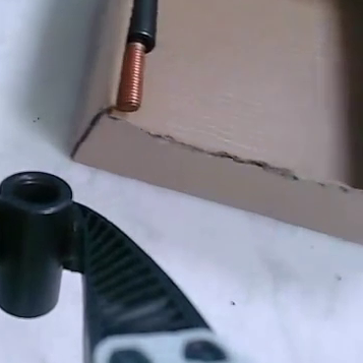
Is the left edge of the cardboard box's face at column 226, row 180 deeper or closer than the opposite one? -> Deeper
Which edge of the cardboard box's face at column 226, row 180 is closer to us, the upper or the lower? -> Upper
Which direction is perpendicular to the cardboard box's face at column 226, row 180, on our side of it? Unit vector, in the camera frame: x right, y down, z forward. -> (-0.15, 0.93, -0.33)
